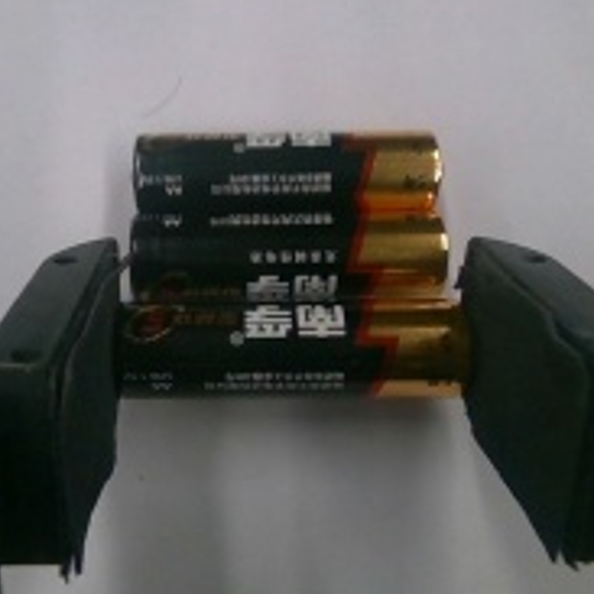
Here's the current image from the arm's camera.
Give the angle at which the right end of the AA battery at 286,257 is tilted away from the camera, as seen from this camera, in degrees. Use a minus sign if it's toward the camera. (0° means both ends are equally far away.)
3
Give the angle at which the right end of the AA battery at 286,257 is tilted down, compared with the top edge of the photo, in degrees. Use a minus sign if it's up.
0
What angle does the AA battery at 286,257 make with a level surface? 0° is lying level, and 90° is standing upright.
1 degree.
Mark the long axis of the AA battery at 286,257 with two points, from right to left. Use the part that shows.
446,258 and 131,255
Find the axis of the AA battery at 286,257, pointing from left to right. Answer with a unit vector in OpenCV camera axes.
[1.00, 0.01, 0.06]
